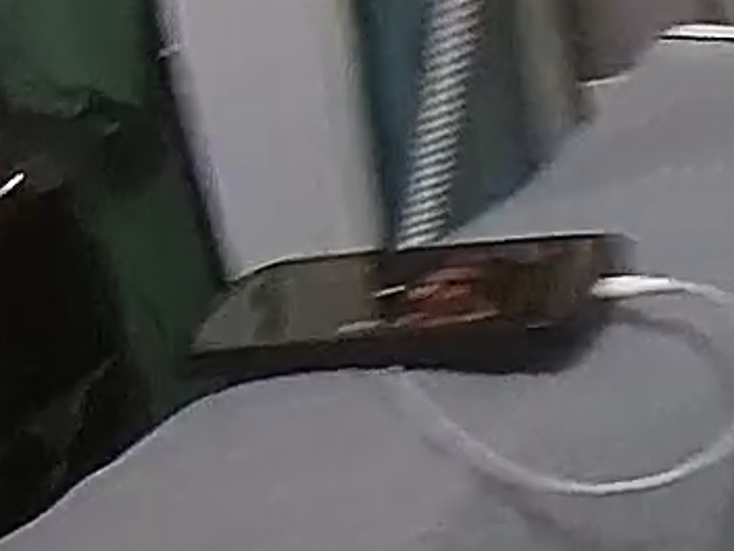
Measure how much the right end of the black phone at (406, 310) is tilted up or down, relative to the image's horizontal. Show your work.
Ends: right (625, 298); left (191, 328)
Result: 4° up
